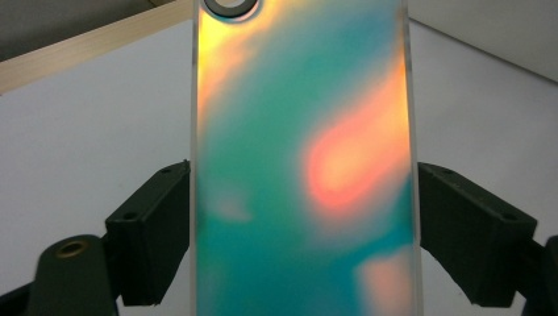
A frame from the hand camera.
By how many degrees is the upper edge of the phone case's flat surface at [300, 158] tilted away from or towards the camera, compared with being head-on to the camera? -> away from the camera by 5°
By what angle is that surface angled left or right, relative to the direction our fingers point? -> right by 2°
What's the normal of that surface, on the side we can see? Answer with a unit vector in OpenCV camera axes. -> [0.03, -0.09, -1.00]
